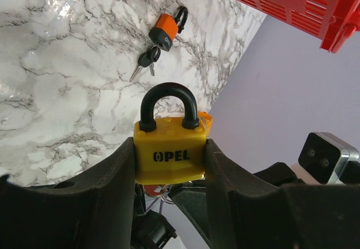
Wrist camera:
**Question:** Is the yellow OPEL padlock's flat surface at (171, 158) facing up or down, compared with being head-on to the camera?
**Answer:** Down.

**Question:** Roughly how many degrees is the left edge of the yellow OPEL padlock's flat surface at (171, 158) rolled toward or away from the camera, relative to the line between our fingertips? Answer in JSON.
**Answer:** {"direction": "toward", "degrees": 7}

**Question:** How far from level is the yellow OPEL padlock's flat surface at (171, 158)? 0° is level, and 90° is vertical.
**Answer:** 50 degrees.

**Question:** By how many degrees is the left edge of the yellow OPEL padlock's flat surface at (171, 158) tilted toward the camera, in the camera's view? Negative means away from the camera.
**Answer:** 6

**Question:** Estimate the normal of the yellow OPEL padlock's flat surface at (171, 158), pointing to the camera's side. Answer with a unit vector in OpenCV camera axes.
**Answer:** x=0.11, y=0.43, z=-0.90

